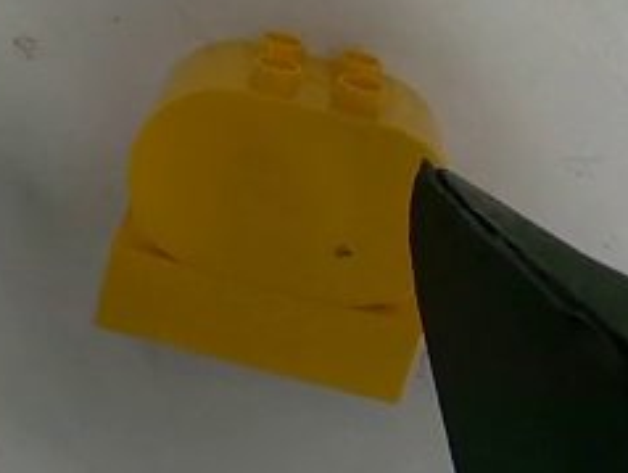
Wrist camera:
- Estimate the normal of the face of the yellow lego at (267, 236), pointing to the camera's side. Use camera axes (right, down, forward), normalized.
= [-0.02, 0.45, -0.89]
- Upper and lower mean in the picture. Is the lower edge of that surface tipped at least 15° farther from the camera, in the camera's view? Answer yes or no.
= Yes
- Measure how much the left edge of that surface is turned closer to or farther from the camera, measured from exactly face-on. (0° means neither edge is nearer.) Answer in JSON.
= {"direction": "farther", "degrees": 4}
